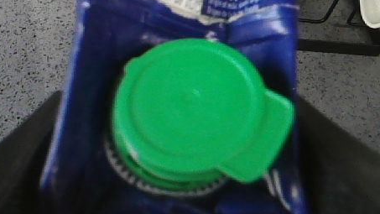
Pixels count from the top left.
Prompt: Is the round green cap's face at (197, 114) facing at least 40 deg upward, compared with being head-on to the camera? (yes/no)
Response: no

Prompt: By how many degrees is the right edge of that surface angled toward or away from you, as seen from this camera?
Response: 0 deg

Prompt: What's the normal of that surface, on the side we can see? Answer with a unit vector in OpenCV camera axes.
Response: x=-0.01, y=-0.33, z=-0.94

